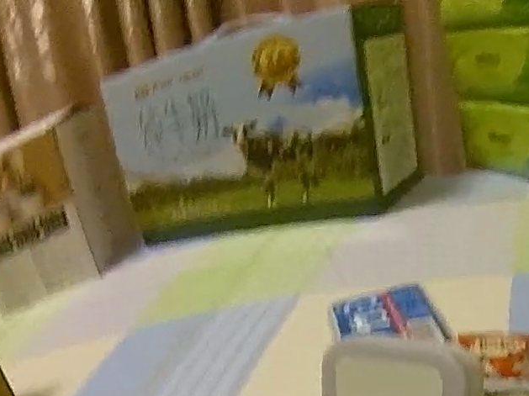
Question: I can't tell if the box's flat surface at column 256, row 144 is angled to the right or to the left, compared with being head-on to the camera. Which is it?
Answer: Left

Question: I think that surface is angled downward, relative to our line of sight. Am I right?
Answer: Yes

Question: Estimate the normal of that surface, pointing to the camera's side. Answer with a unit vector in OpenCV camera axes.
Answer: (-0.47, 0.31, -0.83)

